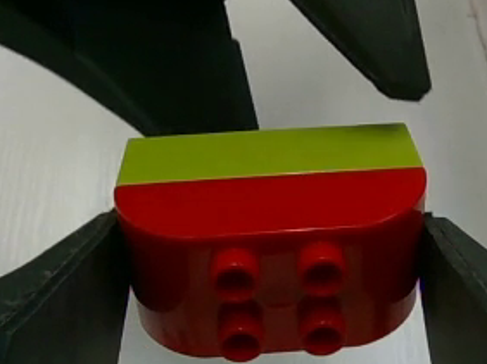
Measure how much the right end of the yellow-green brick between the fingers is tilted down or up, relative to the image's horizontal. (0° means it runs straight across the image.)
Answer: 5° up
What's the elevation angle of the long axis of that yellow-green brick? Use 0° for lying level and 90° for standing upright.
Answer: 8°
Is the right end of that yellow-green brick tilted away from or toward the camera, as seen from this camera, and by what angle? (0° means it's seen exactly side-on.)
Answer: 0°
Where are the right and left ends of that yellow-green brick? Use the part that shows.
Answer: [420, 142] and [115, 167]
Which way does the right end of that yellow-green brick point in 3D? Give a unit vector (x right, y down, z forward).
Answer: (1.00, -0.08, -0.04)
